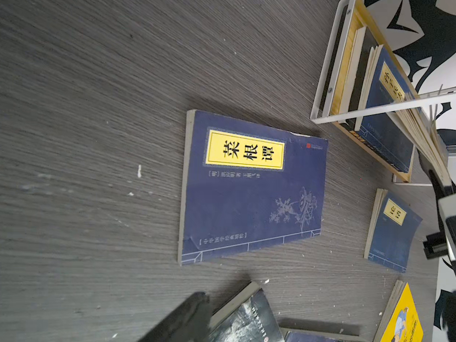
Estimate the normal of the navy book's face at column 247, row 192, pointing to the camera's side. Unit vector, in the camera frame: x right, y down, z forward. [0.46, 0.07, -0.89]
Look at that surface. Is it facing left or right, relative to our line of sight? right
